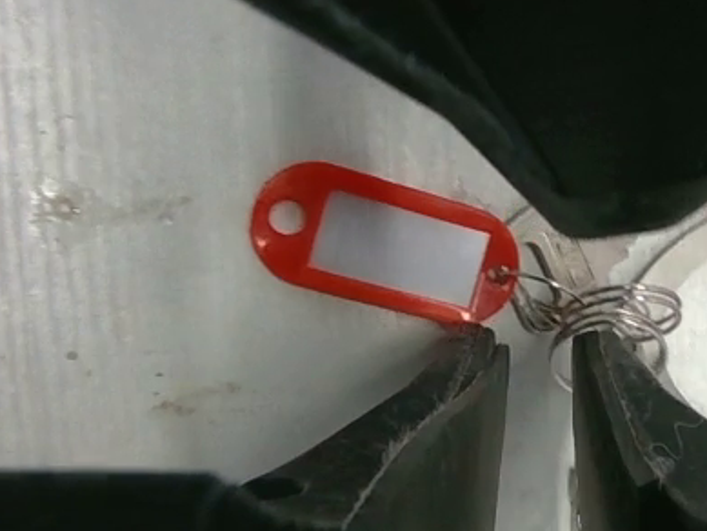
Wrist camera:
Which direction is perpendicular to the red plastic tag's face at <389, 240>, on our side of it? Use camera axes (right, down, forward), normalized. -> [0.16, 0.03, -0.99]
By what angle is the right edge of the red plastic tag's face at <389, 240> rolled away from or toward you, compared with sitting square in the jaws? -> Away by 23°.
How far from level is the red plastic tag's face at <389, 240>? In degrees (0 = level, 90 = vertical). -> 0°.
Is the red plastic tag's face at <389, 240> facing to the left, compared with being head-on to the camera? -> Nope.
